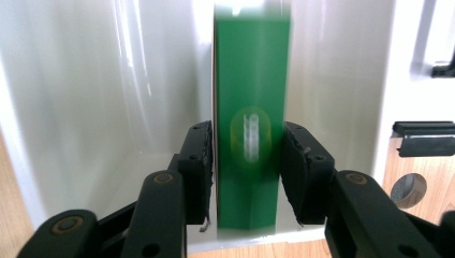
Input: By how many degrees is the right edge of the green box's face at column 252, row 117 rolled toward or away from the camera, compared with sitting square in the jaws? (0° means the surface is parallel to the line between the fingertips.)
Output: 7° away
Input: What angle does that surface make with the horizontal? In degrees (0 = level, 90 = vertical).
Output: 1°
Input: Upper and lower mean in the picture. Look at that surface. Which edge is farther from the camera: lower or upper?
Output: lower
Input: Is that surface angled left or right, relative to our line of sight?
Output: right
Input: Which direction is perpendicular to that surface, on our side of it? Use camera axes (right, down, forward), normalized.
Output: x=0.12, y=0.29, z=-0.95
